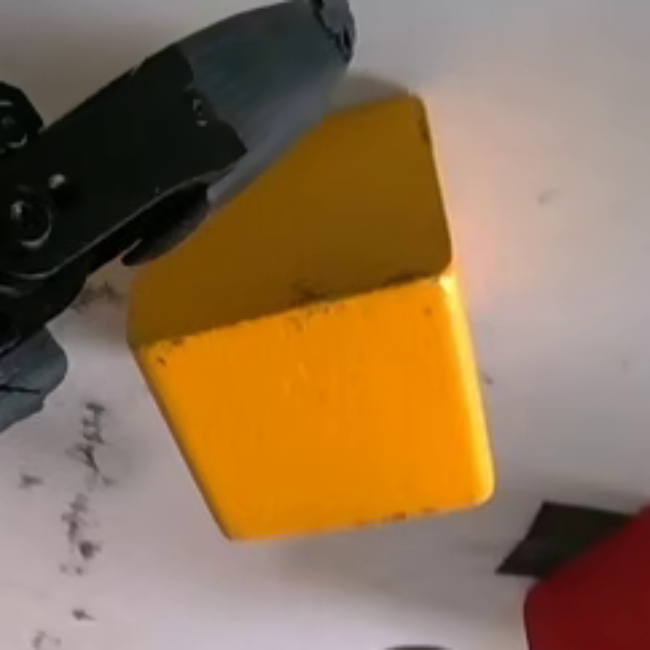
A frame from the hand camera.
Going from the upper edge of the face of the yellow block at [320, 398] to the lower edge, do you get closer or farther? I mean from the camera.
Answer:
Farther
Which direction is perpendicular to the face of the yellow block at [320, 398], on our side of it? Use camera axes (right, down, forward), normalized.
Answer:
x=0.02, y=0.61, z=-0.80
